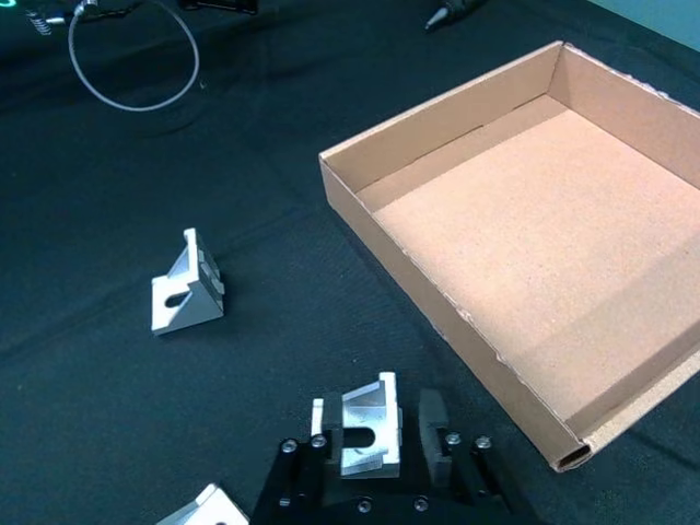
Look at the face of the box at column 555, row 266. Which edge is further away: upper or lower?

the upper edge

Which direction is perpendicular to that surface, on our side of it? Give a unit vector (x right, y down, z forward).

[-0.07, -0.57, -0.82]

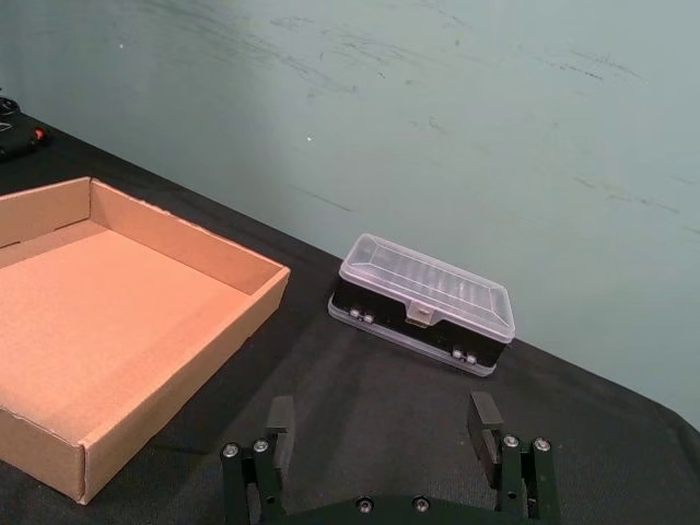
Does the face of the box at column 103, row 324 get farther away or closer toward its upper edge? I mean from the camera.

farther away

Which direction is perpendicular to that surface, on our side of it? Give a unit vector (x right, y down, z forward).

[0.31, -0.84, -0.44]

